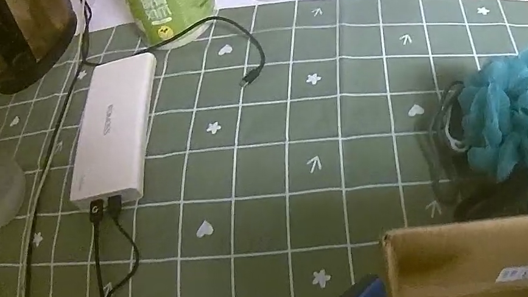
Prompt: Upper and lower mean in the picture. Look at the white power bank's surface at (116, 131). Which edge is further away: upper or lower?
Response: upper

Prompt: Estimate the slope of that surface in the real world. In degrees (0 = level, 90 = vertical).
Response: 2°

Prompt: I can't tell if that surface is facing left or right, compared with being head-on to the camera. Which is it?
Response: left

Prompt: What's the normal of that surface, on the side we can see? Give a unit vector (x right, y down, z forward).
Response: (-0.17, -0.54, -0.83)

